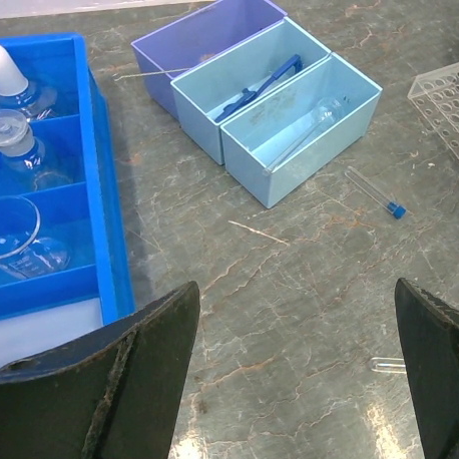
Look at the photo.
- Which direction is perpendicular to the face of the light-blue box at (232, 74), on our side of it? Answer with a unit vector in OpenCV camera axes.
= (0.65, 0.66, -0.37)
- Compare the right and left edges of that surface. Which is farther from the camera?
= right
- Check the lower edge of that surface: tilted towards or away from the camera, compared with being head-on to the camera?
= away
